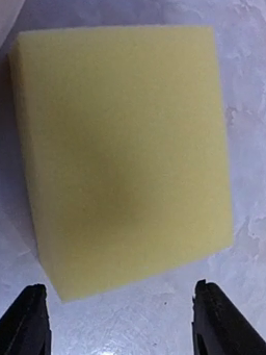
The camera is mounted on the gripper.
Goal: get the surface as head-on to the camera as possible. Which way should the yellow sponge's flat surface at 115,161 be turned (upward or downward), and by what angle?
turn it up by 5 degrees
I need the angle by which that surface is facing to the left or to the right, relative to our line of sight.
right by 24 degrees
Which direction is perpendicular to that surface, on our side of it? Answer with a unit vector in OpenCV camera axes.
[0.44, 0.12, -0.89]
